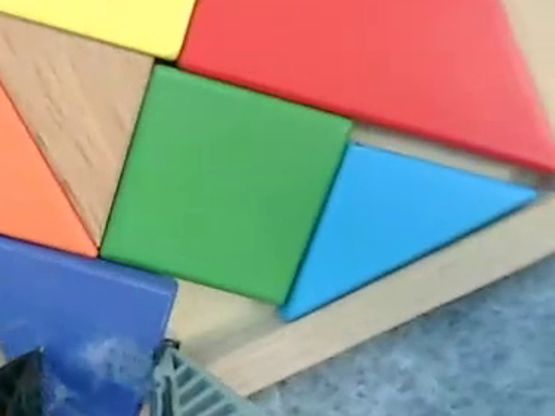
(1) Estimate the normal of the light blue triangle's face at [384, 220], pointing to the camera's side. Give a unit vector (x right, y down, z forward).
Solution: [0.22, 0.23, -0.95]
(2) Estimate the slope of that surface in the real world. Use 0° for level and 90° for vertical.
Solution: 1°
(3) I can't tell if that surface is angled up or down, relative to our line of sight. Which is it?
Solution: Down
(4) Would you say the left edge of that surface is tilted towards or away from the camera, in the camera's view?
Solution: Towards the camera
